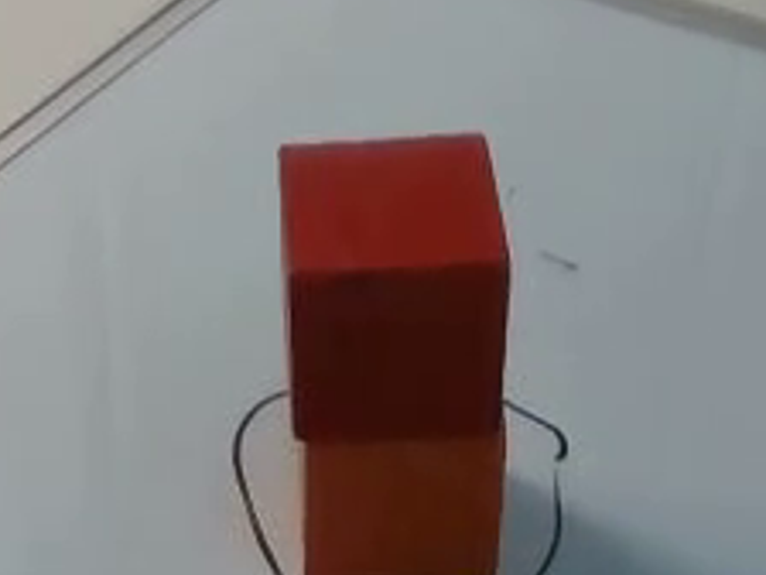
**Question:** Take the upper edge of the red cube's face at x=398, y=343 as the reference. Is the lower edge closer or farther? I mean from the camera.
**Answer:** farther

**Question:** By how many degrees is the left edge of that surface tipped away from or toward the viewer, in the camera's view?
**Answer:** 2° toward the viewer

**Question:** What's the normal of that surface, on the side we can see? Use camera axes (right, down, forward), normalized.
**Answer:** x=0.02, y=0.58, z=-0.82

